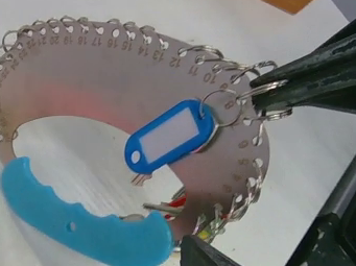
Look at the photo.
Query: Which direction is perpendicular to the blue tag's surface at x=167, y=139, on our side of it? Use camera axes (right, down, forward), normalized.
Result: x=-0.32, y=0.03, z=-0.95
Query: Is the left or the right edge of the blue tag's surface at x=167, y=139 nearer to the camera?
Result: the right edge
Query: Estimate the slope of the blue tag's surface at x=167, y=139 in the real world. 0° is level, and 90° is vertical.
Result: 64°
